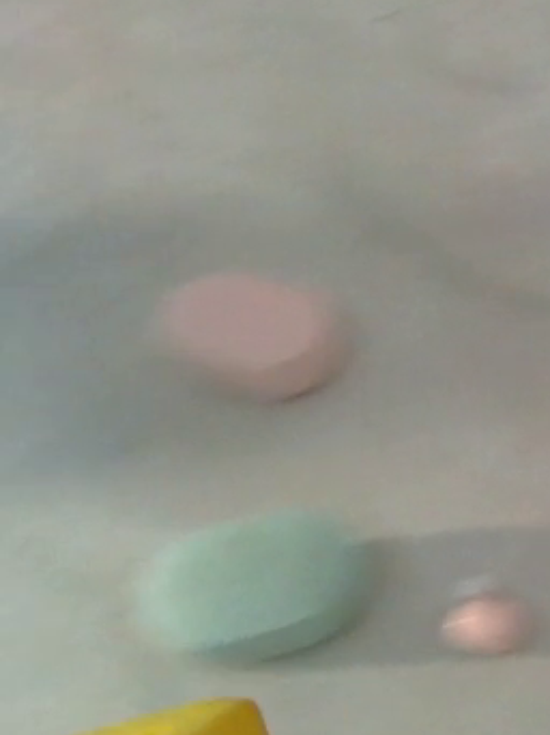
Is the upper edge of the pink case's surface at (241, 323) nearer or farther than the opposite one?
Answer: farther
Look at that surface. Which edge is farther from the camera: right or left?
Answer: left
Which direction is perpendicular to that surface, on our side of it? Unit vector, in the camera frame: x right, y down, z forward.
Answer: [-0.26, -0.60, -0.76]
